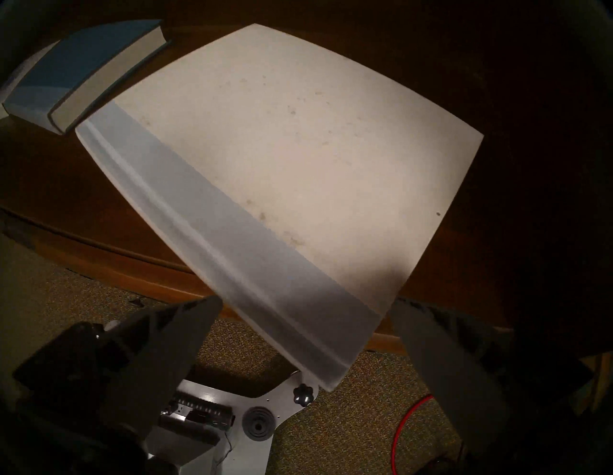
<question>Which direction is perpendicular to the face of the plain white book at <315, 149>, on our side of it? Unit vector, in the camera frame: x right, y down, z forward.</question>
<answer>x=0.07, y=-0.39, z=-0.92</answer>
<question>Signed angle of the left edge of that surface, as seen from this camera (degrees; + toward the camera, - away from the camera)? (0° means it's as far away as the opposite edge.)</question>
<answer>7</answer>
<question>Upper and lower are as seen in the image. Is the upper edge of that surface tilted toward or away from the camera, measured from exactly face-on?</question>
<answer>Away from the camera.</answer>
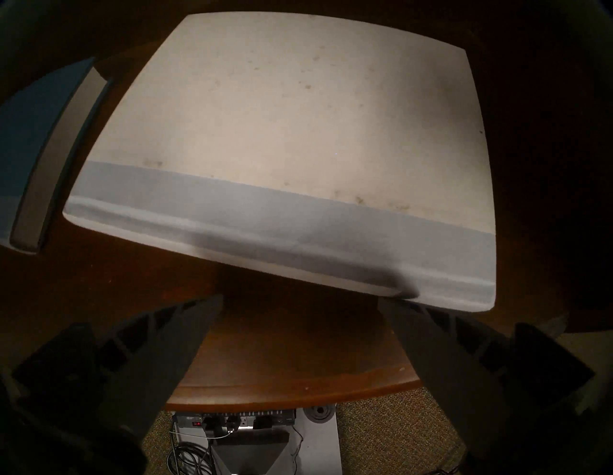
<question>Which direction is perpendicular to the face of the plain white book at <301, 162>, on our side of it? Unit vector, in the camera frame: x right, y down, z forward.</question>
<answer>x=0.02, y=-0.27, z=-0.96</answer>
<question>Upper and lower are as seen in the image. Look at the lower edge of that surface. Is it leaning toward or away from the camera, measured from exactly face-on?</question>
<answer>Toward the camera.</answer>
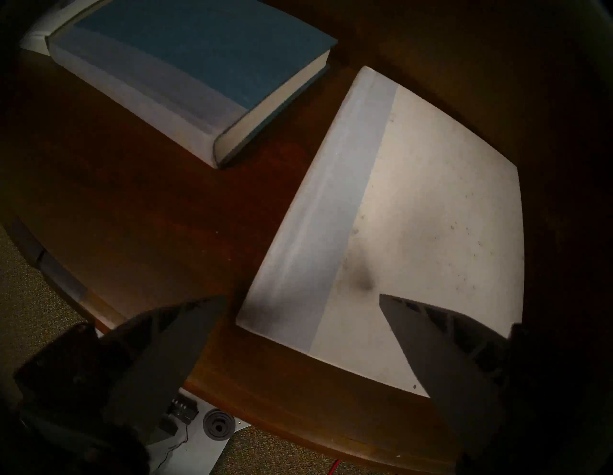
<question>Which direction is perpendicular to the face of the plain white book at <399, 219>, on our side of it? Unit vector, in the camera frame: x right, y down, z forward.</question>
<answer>x=0.22, y=-0.28, z=-0.93</answer>
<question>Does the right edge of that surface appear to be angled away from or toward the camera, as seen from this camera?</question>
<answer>Away from the camera.</answer>
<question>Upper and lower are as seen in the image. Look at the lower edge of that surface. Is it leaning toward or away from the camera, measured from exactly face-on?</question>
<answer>Toward the camera.</answer>
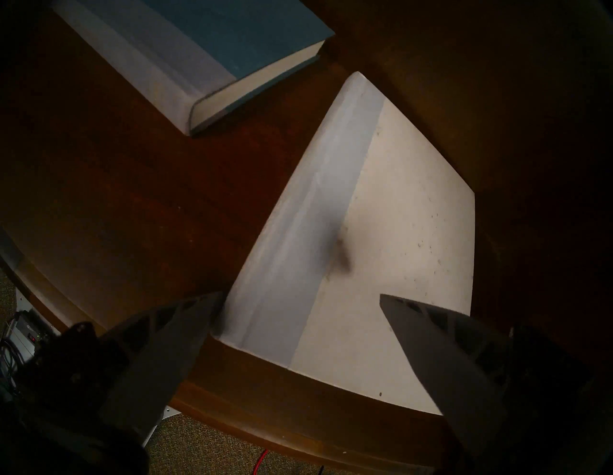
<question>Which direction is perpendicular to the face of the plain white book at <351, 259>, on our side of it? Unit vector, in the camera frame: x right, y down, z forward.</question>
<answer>x=0.49, y=-0.21, z=-0.84</answer>
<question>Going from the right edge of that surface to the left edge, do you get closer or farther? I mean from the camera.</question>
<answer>Closer.</answer>
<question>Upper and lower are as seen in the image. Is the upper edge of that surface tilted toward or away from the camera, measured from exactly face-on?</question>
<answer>Away from the camera.</answer>
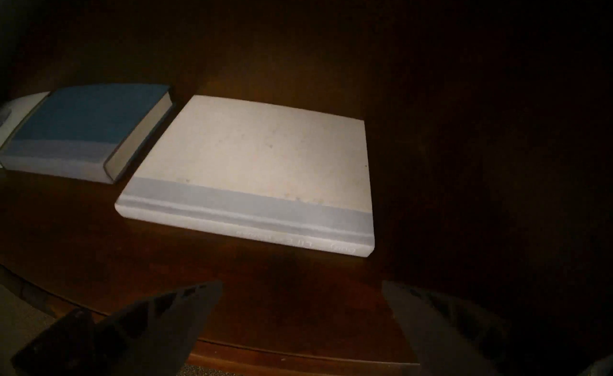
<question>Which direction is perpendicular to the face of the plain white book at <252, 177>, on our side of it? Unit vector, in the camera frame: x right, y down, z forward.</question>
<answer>x=0.13, y=-0.66, z=-0.74</answer>
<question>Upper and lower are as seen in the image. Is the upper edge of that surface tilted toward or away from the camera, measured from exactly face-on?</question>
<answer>Away from the camera.</answer>
